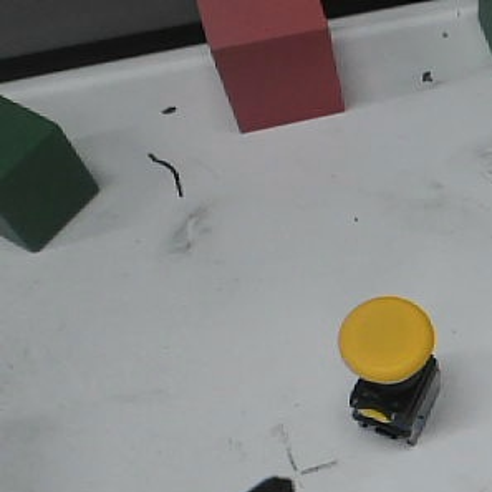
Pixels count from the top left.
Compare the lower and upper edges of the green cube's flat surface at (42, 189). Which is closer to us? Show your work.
Normal (right, down, forward): x=0.74, y=0.42, z=-0.52
Result: the upper edge
